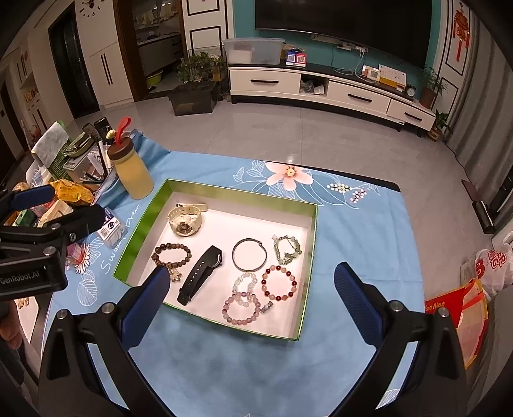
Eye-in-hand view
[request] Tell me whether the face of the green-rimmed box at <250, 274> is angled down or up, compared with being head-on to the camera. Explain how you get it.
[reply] Normal (right, down, forward): x=-0.02, y=-0.60, z=-0.80
Result: Up.
